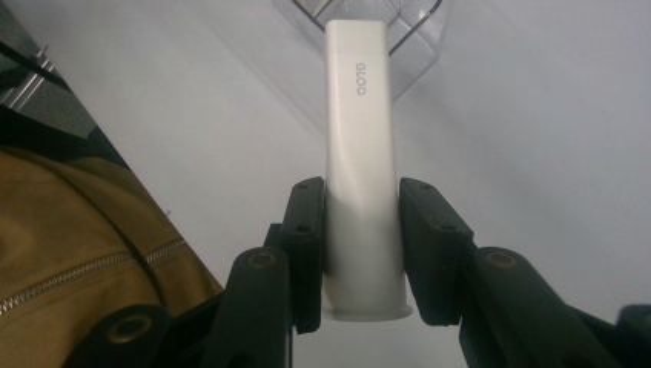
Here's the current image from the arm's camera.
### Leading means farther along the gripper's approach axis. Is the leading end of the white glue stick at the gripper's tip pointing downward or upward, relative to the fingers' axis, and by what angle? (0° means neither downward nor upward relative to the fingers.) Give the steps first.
Ends: upper (357, 18); lower (367, 321)
Axis, lower to upper (right, down, forward): (0.00, -0.98, 0.22)
Fingers: (-0.01, -0.31, 0.95)
Result: 59° upward

